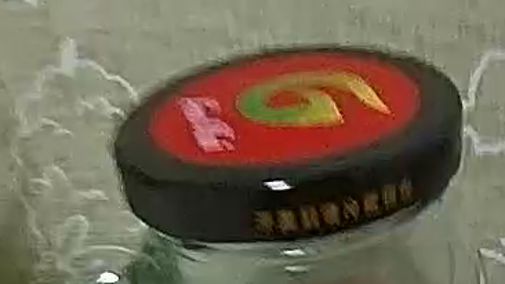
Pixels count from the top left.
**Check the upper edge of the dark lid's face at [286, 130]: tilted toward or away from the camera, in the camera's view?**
away from the camera

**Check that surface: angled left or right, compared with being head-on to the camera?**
left

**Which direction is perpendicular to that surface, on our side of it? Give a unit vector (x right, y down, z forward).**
(-0.15, -0.87, -0.47)

